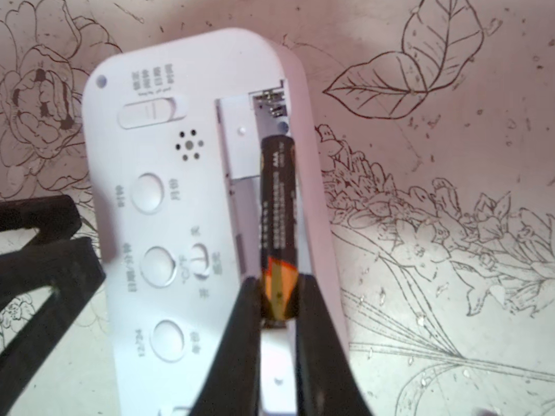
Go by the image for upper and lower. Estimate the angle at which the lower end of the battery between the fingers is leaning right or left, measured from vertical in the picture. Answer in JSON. {"direction": "right", "degrees": 1}
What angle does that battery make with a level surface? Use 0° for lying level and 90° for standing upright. 23°
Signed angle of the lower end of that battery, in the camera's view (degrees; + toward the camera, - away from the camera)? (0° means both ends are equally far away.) 6
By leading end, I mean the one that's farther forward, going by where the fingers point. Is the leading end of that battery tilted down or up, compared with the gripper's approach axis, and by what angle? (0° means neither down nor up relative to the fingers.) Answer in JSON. {"direction": "up", "degrees": 39}
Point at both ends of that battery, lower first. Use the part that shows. (280, 326) and (276, 135)
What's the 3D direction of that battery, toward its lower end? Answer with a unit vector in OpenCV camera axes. (0.02, 0.99, -0.14)
